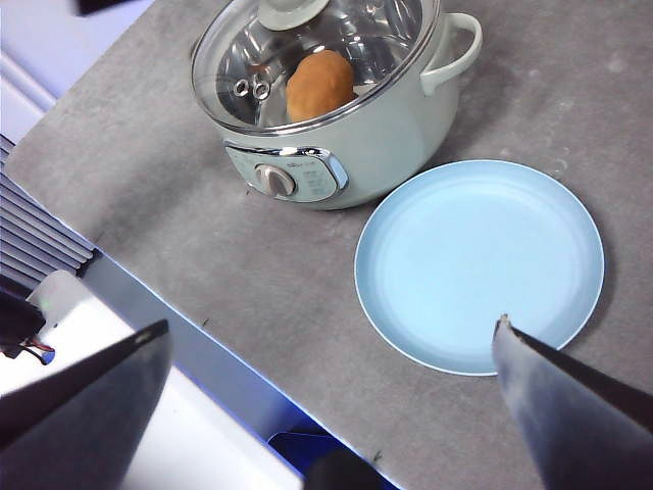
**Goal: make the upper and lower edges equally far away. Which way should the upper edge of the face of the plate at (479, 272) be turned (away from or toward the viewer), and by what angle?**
turn it toward the viewer by 24 degrees

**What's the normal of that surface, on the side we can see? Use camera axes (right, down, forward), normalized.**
x=-0.33, y=-0.46, z=-0.82

